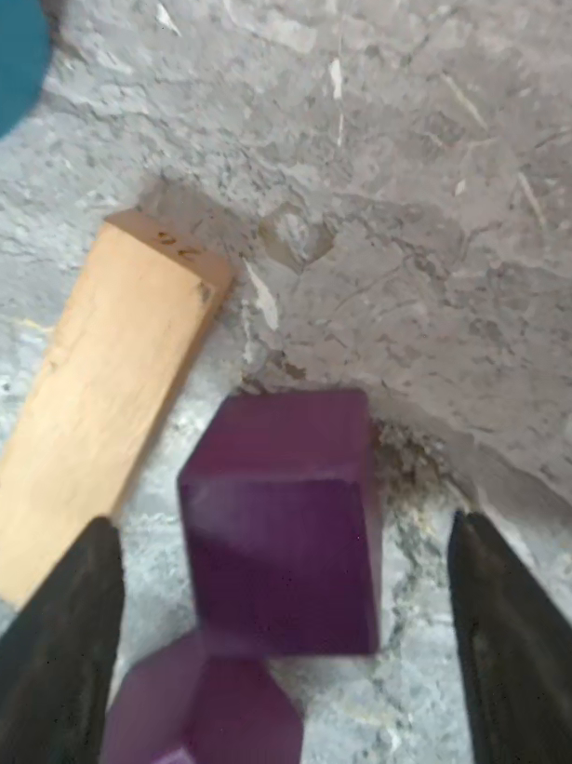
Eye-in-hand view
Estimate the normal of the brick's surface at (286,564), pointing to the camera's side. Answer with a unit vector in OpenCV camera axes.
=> x=-0.17, y=0.36, z=-0.92
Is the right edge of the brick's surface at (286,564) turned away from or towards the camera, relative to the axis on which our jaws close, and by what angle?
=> 9 deg towards.
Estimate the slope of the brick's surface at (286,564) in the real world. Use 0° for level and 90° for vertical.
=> 1 deg.
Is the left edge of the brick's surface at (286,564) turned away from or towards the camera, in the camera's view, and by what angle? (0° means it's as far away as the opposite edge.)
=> 11 deg away.
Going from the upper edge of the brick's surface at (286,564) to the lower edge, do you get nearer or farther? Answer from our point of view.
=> Farther.
